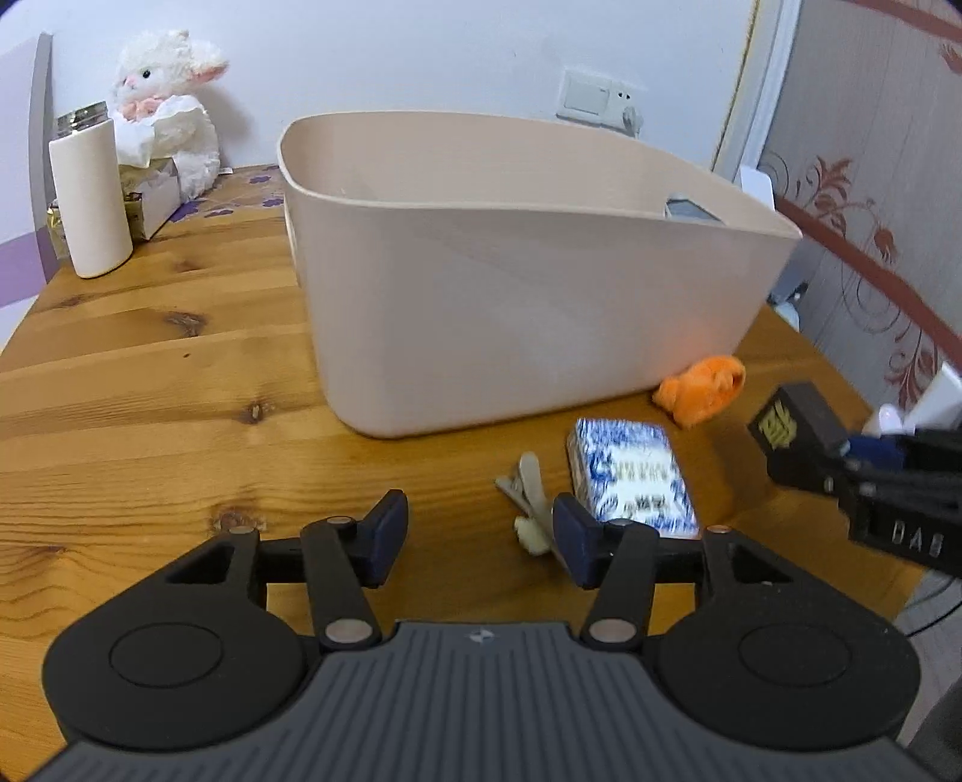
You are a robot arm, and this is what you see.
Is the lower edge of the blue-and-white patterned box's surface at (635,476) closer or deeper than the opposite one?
closer

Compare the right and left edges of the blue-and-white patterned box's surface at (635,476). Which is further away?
right

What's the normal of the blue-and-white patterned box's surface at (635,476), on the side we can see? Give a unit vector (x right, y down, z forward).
[0.14, -0.72, -0.68]

